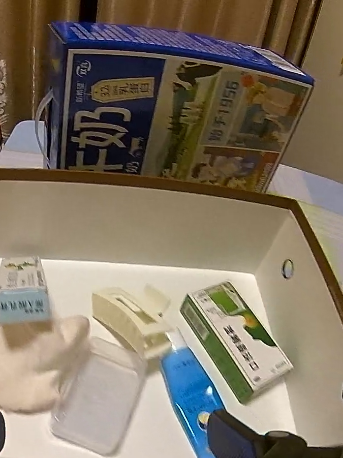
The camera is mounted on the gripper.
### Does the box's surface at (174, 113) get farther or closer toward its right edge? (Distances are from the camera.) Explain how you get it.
Normal (right, down, forward): x=0.34, y=0.68, z=-0.65
Result: Farther

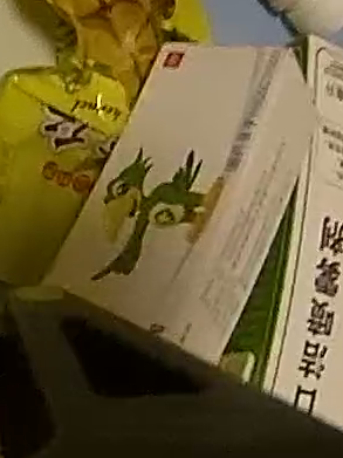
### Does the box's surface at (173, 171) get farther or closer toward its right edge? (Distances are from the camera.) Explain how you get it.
Normal (right, down, forward): x=-0.33, y=-0.52, z=-0.79
Result: Closer

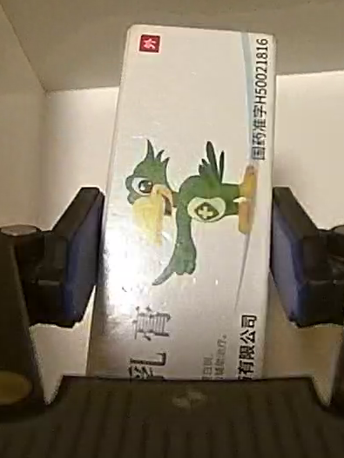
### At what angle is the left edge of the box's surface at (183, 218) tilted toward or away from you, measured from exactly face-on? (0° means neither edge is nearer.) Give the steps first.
Normal (right, down, forward): x=0.00, y=-0.16, z=-0.99
Result: 1° toward

